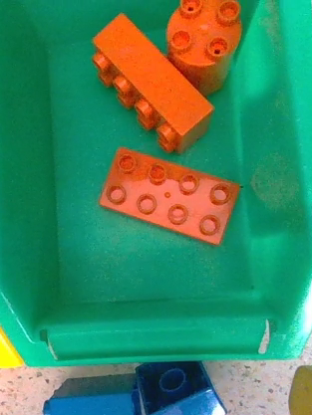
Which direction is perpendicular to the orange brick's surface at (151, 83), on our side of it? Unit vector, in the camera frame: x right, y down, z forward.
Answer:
[-0.06, -0.10, -0.99]
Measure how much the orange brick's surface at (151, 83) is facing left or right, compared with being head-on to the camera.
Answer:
left by 5 deg
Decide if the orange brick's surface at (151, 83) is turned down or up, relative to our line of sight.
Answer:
up
